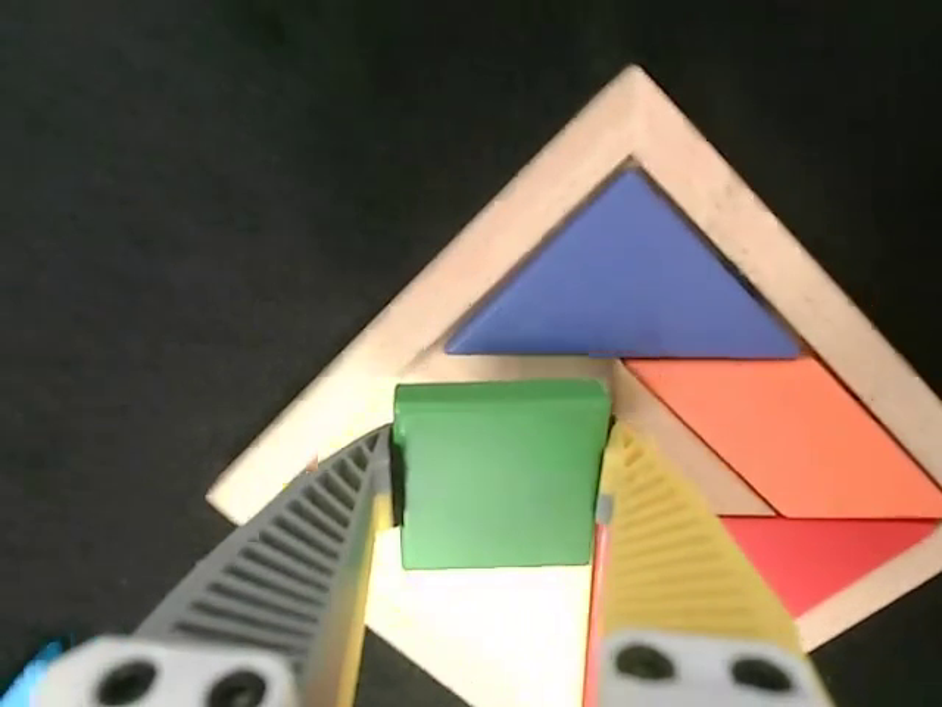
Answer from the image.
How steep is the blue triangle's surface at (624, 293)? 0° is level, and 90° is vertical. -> 2 degrees
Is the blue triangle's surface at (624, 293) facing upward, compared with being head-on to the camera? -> no
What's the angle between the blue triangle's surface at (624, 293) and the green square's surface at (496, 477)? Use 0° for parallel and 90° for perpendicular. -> 5 degrees
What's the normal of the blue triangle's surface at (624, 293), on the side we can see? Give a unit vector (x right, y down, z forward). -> (-0.04, 0.39, -0.92)
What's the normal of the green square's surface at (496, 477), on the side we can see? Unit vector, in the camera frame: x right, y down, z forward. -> (0.02, 0.45, -0.89)
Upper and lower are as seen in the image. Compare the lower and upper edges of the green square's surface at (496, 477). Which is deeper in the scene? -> lower
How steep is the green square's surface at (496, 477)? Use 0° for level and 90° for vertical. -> 6 degrees
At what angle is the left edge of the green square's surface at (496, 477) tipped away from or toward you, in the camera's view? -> toward by 4 degrees
